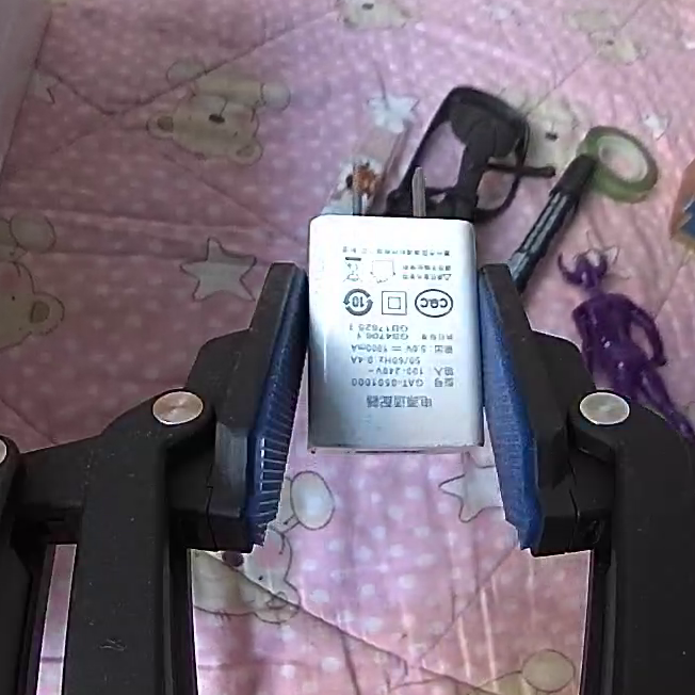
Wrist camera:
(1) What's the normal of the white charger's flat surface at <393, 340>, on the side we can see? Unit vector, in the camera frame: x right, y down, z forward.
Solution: x=-0.02, y=-0.08, z=-1.00
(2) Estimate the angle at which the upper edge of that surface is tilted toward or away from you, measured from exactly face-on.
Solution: 5 deg away
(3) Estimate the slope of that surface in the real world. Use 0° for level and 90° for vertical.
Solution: 24 deg
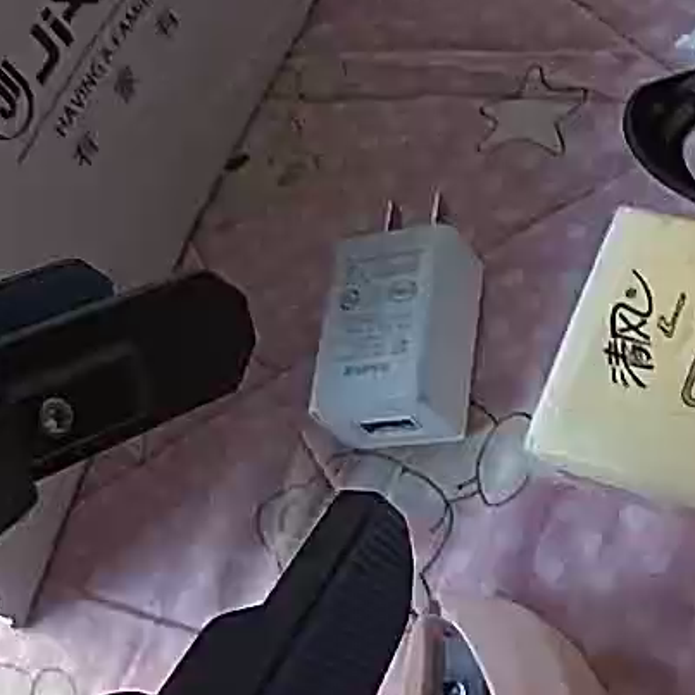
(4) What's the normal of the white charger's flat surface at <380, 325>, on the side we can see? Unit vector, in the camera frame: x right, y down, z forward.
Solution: x=-0.54, y=-0.42, z=-0.73
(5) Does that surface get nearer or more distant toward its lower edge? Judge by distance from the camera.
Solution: nearer
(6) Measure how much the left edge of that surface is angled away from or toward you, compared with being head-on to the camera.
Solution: 35 deg away
